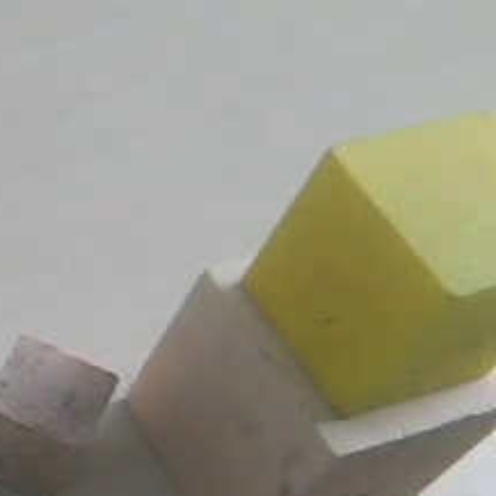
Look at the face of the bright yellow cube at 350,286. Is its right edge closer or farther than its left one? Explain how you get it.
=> Normal (right, down, forward): x=-0.76, y=0.19, z=-0.62
Result: closer
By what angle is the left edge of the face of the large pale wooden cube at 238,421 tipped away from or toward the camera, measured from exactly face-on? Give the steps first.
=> Normal (right, down, forward): x=-0.77, y=0.17, z=-0.61
Result: away from the camera by 53 deg
